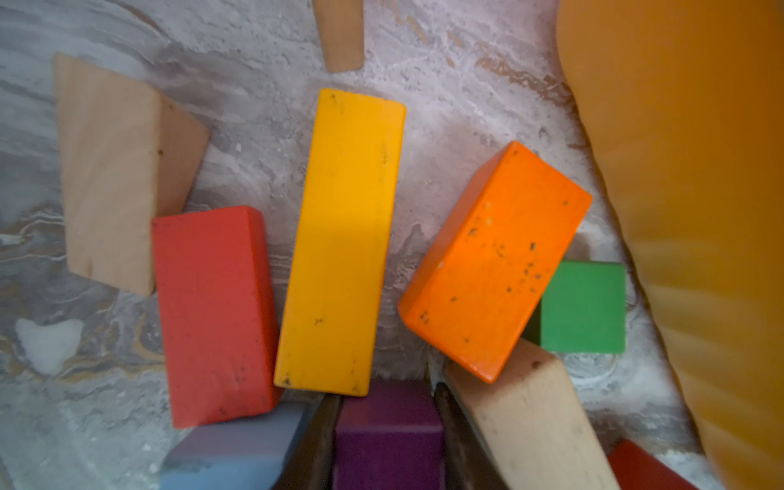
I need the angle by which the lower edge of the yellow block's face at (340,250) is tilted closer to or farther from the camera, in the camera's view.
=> 2 degrees closer.
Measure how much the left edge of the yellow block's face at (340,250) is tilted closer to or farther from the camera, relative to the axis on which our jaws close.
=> 4 degrees closer.
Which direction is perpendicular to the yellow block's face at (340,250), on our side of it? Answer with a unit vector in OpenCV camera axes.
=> x=0.08, y=-0.04, z=-1.00
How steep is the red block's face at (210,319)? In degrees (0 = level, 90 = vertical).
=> 0 degrees.
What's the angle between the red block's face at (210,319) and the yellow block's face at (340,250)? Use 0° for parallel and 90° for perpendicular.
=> 1 degree.
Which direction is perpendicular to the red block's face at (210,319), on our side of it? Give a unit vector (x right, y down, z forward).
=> x=0.08, y=-0.04, z=-1.00
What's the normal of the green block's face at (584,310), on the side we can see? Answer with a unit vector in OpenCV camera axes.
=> x=0.08, y=-0.03, z=-1.00
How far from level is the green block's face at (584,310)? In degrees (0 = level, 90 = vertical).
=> 1 degree.
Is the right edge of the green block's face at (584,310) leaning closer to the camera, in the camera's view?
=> Nope.
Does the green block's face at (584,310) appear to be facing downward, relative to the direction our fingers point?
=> Nope.
